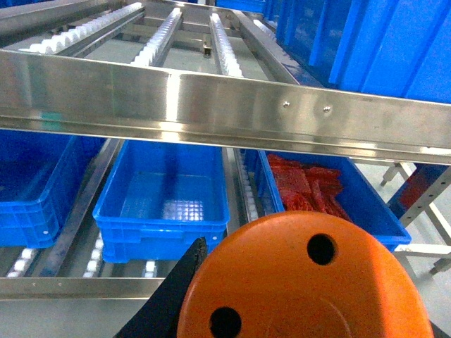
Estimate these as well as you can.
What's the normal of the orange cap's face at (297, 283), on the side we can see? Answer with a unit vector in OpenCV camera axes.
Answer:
[-0.08, -0.27, -0.96]
